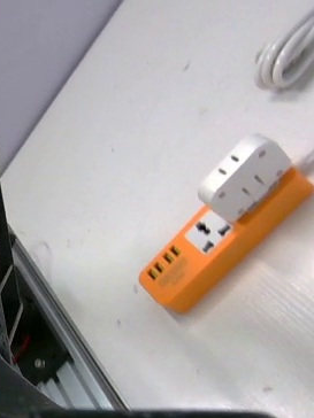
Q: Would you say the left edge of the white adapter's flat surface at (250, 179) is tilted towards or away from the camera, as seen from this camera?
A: towards
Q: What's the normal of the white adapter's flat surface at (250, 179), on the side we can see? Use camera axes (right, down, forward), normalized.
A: (0.57, 0.52, -0.64)
